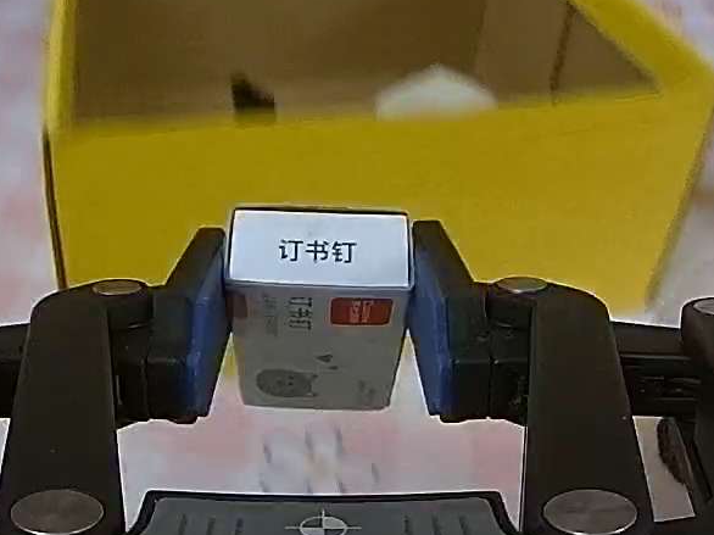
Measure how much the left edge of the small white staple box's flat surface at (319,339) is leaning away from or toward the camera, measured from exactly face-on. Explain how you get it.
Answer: Normal (right, down, forward): [-0.01, 0.77, -0.63]
Result: 4° away from the camera
